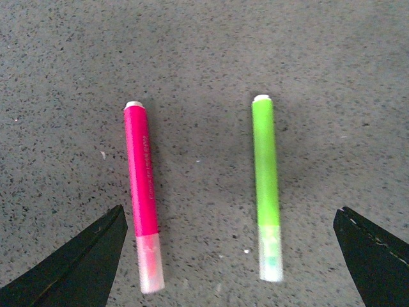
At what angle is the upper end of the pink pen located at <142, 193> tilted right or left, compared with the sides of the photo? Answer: 6° left.
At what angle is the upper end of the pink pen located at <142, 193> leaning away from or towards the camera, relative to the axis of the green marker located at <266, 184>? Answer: 3° away from the camera.
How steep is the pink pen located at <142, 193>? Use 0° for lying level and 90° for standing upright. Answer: 0°.
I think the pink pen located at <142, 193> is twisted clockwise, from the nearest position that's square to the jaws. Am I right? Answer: No.
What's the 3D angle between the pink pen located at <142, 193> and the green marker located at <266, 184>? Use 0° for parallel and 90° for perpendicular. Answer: 9°.
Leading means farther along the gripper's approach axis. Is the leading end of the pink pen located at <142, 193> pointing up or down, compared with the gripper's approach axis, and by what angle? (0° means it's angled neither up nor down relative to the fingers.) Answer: 47° up.
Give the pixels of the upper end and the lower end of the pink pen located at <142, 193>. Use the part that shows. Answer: <133, 101> and <153, 292>
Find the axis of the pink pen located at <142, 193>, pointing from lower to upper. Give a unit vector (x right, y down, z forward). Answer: [-0.16, -0.96, 0.23]
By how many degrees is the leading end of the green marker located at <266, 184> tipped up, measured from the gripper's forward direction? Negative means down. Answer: 48
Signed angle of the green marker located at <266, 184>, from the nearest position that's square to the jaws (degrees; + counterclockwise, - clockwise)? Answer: 1
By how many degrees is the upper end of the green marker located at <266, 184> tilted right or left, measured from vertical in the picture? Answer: 3° left.
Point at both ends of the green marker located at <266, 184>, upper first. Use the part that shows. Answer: <262, 94> and <271, 281>
